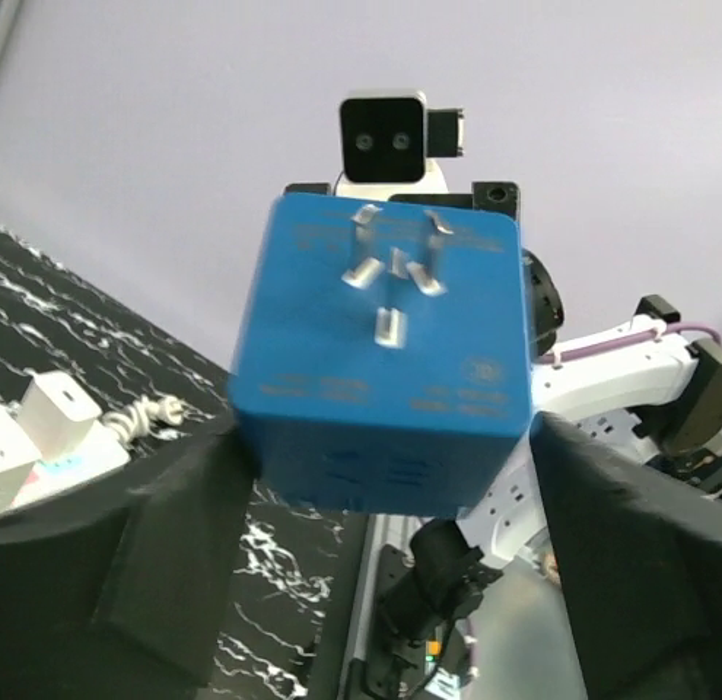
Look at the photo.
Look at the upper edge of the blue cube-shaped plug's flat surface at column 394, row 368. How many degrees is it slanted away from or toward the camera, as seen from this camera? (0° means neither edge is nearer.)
away by 28 deg

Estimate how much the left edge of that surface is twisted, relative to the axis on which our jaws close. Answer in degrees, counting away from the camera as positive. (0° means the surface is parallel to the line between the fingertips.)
-5

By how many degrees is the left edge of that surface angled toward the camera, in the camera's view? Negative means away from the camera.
5

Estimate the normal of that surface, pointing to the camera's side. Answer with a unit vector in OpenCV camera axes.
[0.03, -0.50, -0.86]

